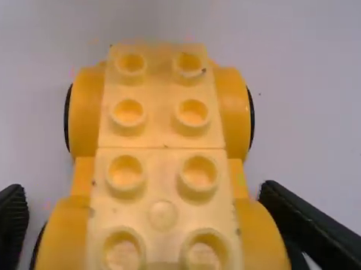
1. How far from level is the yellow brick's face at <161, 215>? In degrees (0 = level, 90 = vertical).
2 degrees
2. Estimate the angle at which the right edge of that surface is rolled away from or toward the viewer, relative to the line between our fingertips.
toward by 2 degrees
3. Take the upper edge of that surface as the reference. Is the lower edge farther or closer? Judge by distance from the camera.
closer
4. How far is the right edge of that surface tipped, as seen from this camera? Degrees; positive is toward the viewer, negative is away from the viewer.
-1
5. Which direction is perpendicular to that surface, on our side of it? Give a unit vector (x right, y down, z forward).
x=0.08, y=-0.50, z=-0.87
